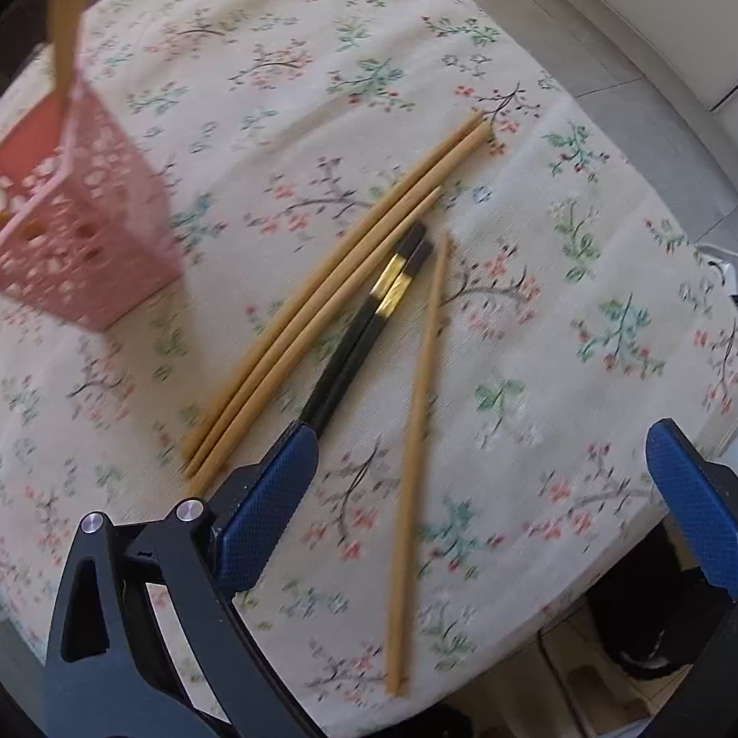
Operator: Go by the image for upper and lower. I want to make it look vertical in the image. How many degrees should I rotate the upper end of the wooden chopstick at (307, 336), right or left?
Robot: Turn it left by 39°.
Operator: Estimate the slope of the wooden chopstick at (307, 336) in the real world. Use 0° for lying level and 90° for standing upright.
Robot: 0°.
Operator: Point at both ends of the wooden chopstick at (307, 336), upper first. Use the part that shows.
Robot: (440, 189) and (193, 494)
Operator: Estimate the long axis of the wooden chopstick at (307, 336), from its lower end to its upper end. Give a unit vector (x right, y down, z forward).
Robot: x=0.63, y=-0.78, z=0.01
